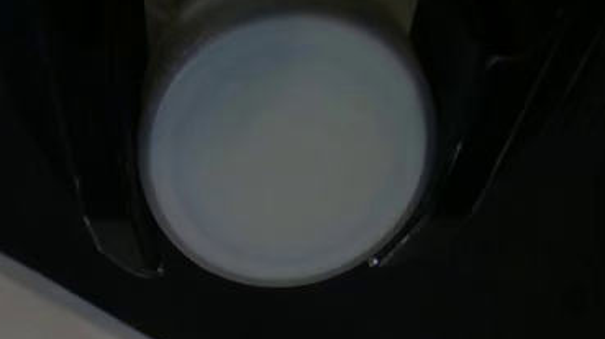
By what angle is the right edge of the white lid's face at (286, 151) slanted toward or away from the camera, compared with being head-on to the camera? 6° away
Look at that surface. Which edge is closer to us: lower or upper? upper
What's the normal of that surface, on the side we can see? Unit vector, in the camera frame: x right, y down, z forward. x=0.11, y=0.40, z=-0.91
